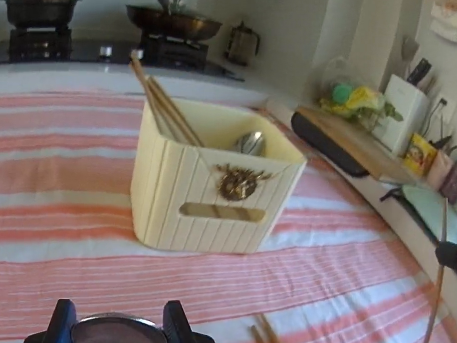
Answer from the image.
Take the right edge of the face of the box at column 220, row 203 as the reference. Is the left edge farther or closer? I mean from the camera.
closer
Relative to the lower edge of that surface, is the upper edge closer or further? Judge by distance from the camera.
closer
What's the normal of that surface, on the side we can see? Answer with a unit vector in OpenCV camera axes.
x=0.29, y=0.55, z=-0.78
